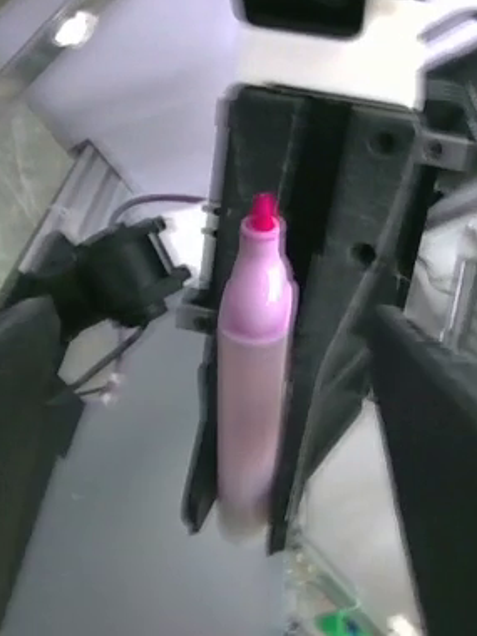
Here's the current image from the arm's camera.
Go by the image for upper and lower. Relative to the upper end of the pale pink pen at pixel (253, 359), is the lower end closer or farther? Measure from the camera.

farther

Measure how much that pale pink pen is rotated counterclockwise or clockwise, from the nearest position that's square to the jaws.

3° clockwise

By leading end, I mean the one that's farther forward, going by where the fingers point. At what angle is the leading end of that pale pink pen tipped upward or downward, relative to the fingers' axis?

69° upward

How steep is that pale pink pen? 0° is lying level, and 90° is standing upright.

35°

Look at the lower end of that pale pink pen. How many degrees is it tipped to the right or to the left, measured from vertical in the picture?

4° to the left

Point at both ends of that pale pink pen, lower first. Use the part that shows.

(239, 538) and (265, 194)

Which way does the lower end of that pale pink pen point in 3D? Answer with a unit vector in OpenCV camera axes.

(-0.05, 0.81, 0.59)

